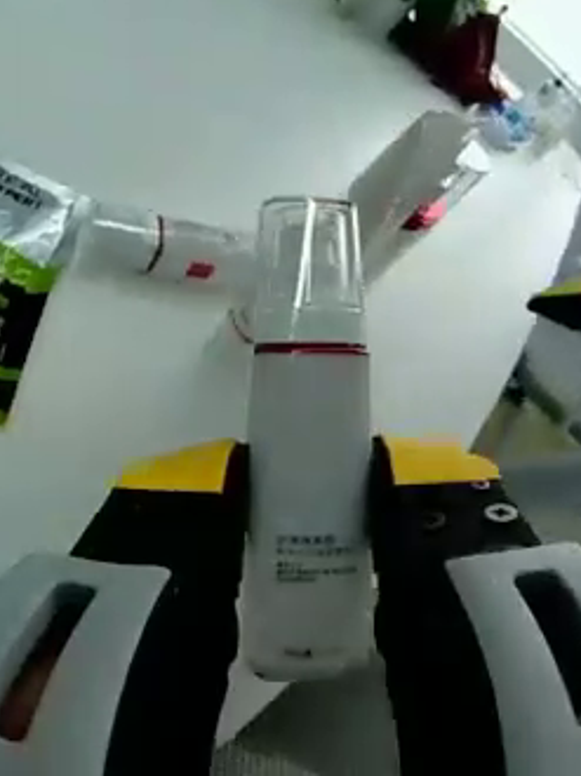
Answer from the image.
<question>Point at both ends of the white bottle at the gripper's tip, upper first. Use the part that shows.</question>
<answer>(311, 198) and (304, 679)</answer>
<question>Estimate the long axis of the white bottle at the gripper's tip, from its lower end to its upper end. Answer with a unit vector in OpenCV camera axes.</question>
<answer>(0.02, -0.99, 0.14)</answer>
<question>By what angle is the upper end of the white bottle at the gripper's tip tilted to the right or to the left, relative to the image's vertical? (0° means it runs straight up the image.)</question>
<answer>1 deg right</answer>
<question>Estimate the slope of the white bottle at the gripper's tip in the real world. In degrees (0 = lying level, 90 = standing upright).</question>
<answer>17 deg</answer>
